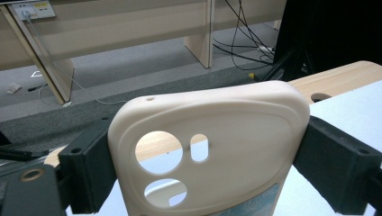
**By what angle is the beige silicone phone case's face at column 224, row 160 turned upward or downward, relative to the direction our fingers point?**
6° down

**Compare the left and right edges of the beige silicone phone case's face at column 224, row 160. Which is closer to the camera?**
left

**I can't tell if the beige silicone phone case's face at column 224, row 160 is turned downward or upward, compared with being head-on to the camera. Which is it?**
down

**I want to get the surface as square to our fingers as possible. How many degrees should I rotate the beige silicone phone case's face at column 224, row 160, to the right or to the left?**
turn it 7° left

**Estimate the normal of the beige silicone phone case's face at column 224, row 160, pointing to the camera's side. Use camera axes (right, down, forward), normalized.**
[0.12, 0.40, -0.91]

